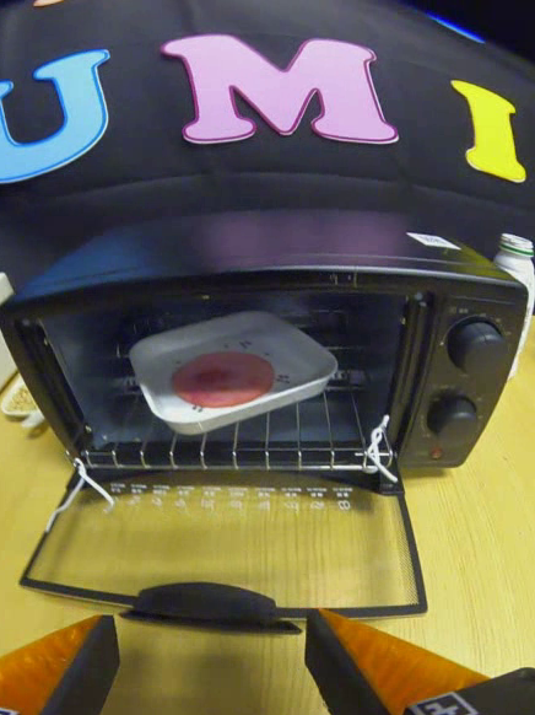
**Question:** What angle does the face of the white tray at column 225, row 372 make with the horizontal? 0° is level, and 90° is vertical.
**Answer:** 6 deg

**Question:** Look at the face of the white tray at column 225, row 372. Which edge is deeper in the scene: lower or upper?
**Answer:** the upper edge

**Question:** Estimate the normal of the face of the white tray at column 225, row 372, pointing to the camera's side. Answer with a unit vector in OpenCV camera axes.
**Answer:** x=-0.05, y=-0.80, z=-0.60

